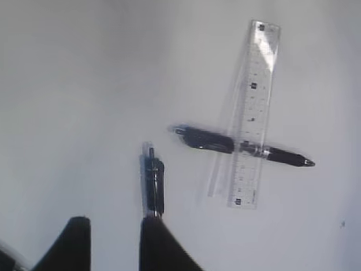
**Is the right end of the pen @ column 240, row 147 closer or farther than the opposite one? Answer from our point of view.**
farther

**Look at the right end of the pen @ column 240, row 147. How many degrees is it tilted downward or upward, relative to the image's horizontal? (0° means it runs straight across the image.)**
down by 12°

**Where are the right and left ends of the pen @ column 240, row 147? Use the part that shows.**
column 315, row 163 and column 173, row 133

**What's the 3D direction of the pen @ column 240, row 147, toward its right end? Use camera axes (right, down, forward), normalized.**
[0.85, 0.18, 0.50]

